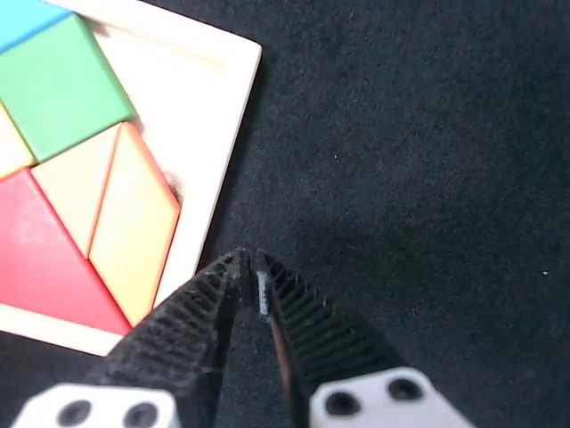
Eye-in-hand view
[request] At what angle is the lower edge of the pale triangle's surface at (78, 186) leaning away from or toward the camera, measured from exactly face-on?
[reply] 5° away.
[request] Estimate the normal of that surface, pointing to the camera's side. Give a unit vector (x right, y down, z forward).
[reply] [0.06, 0.14, -0.99]
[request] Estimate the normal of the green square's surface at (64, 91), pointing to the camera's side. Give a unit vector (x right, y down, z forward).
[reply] [0.08, 0.14, -0.99]
